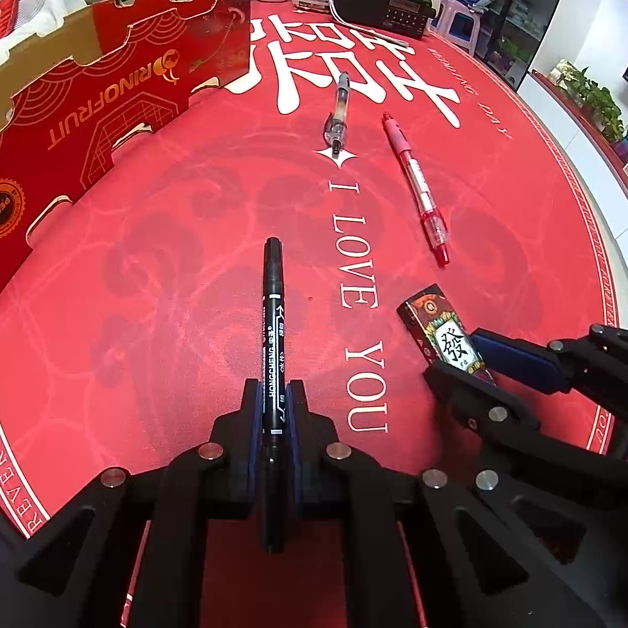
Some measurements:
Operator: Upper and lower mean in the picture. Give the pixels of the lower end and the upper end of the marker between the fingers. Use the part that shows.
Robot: (274, 552) and (273, 237)
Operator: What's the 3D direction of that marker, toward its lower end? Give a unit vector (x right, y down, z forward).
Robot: (0.05, 0.92, -0.38)
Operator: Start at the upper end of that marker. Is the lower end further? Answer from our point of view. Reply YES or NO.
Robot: NO
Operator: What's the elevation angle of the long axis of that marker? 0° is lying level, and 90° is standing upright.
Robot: 1 degree
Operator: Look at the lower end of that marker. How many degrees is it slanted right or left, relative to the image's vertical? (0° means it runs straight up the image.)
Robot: 0 degrees
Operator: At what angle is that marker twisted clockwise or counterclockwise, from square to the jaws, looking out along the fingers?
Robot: 0 degrees
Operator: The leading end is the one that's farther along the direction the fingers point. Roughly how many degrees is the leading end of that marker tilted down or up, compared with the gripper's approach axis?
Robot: up by 52 degrees
